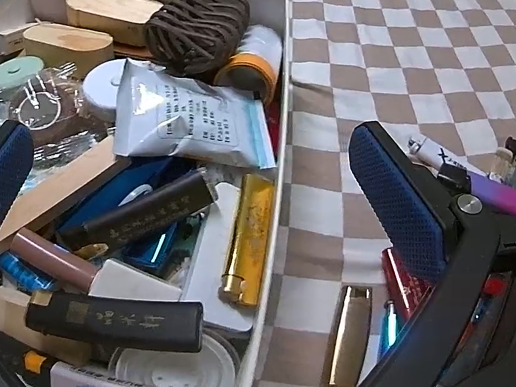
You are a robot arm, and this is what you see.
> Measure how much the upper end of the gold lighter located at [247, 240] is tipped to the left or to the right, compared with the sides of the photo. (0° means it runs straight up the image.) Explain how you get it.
Ends: upper [258, 174]; lower [235, 305]
Result: 10° right
